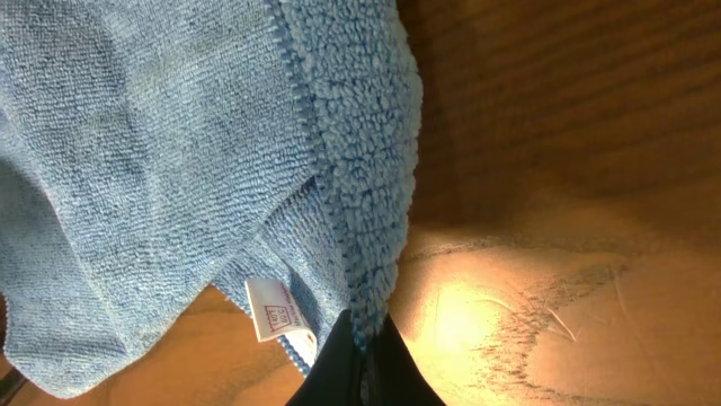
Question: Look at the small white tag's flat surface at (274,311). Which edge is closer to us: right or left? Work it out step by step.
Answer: Normal (right, down, forward): (0.38, -0.45, -0.81)
Result: The left edge.

